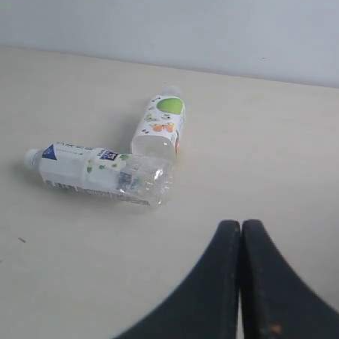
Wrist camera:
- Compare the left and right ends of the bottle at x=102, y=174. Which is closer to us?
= Right
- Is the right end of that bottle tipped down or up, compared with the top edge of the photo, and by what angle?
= Down by 10°
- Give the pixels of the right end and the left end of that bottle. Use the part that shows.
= x=170, y=186 and x=24, y=159
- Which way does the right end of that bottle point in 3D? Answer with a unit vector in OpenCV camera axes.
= x=0.92, y=0.17, z=-0.36
